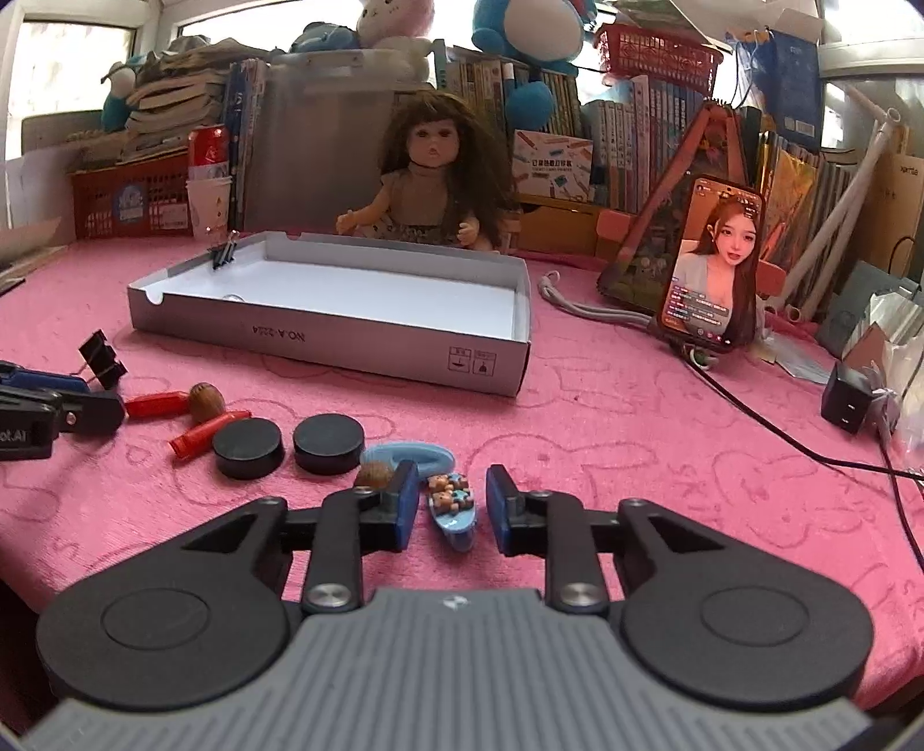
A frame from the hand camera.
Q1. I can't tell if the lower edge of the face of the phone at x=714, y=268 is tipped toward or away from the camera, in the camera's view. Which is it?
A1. Toward the camera

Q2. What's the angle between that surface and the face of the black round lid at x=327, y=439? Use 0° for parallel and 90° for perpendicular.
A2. 61°

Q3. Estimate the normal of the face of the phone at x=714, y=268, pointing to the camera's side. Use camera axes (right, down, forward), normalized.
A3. x=-0.42, y=-0.12, z=-0.90

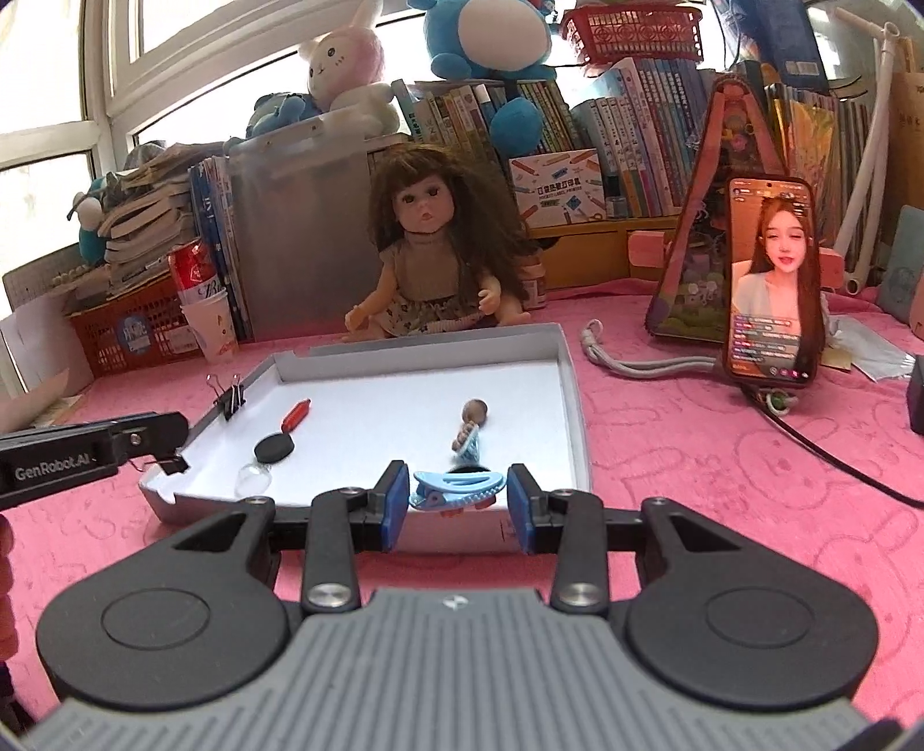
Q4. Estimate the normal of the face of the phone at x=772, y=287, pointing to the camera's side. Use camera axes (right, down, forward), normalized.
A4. x=-0.56, y=-0.03, z=-0.83

